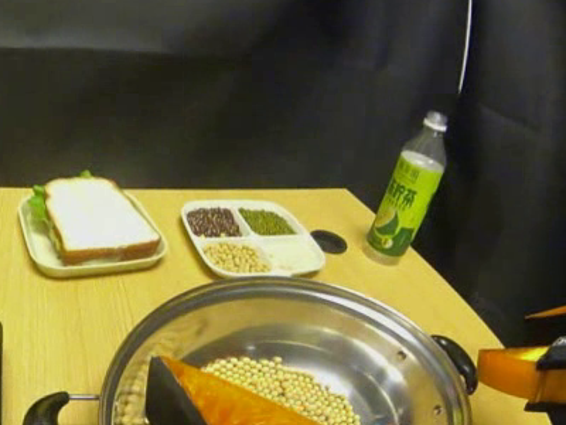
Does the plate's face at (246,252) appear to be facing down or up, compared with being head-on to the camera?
Up
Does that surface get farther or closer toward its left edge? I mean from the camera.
Closer
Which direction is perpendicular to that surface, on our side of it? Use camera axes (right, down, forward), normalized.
(0.27, -0.84, -0.47)
